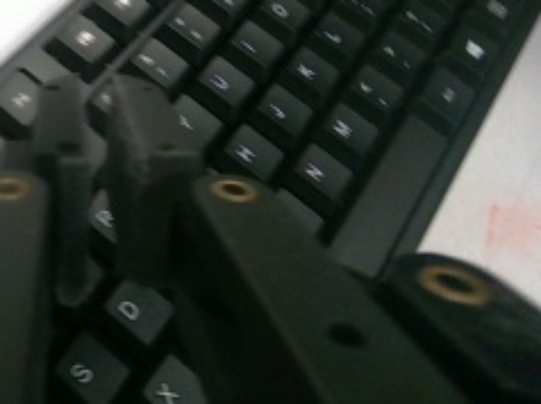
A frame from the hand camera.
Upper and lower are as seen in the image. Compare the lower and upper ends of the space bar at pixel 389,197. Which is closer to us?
lower
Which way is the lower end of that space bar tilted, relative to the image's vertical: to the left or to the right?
left
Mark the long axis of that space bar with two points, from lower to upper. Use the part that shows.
348,267 and 433,122
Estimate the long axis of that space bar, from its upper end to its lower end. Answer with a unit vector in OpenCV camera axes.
x=-0.47, y=0.72, z=-0.51
